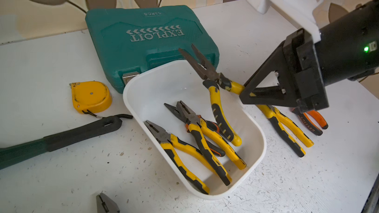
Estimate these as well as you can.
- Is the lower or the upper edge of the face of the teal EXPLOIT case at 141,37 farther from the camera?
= the upper edge
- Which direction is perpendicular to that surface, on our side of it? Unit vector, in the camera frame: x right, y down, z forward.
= x=0.06, y=-0.59, z=-0.80
